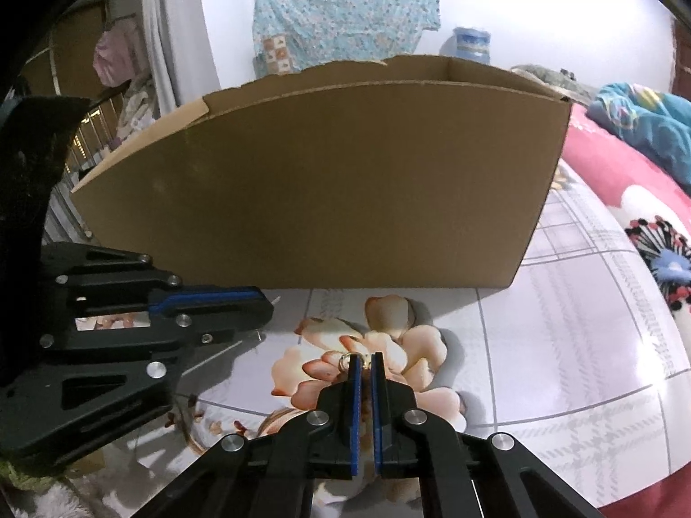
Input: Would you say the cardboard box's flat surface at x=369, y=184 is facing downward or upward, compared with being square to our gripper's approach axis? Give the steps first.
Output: Normal (right, down, forward): [-0.10, 0.74, -0.66]
Fingers: [0.08, -0.13, 0.99]
Result: downward
